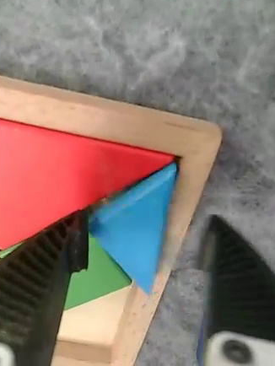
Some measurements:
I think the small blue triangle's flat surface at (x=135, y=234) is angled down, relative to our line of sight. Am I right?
yes
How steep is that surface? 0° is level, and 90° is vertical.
3°
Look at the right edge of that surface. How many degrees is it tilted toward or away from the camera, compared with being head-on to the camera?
away by 3°
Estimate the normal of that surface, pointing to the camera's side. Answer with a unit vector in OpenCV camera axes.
x=0.04, y=0.47, z=-0.88
